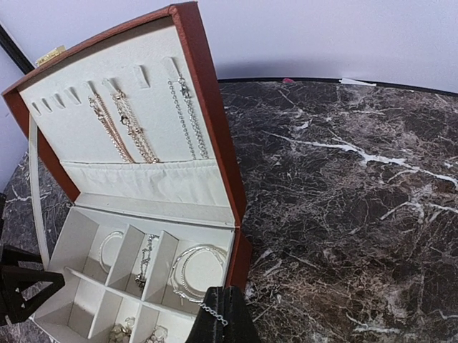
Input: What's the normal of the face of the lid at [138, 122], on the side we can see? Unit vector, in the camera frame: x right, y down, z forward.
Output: (-0.25, 0.66, -0.71)
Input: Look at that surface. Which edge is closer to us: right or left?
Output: right
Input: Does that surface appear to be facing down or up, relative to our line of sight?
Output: down
